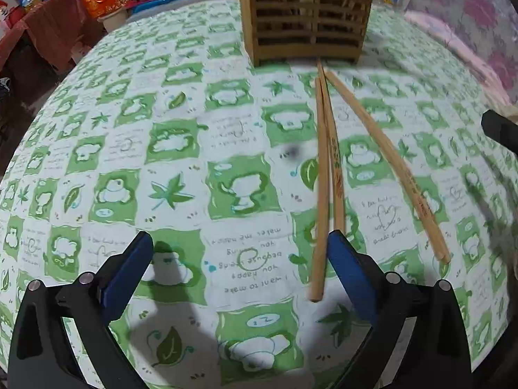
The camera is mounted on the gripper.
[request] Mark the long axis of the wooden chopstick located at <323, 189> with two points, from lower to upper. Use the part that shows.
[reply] <314, 301> and <316, 77>
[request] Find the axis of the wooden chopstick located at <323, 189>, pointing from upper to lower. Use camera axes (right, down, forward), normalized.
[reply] (-0.15, 0.88, -0.44)
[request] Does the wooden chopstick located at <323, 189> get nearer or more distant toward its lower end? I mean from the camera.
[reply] nearer
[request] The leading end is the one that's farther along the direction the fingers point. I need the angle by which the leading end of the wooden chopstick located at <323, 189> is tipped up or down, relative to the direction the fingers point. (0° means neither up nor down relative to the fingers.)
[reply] up by 43°
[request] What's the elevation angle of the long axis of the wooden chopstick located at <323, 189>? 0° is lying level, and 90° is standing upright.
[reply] 0°
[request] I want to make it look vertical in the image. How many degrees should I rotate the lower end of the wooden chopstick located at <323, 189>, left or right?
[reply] 0°
